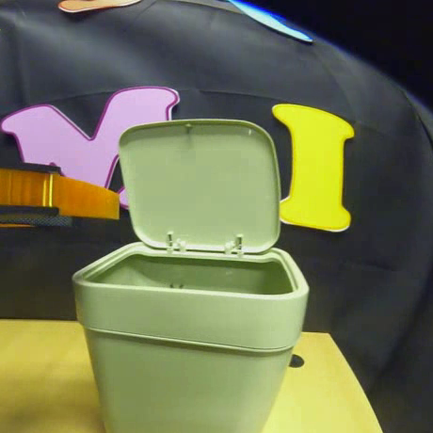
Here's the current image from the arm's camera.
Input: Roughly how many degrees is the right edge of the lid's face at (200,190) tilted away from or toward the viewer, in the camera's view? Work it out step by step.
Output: Normal (right, down, forward): (-0.11, 0.12, -0.99)
Result: Toward the viewer by 9°
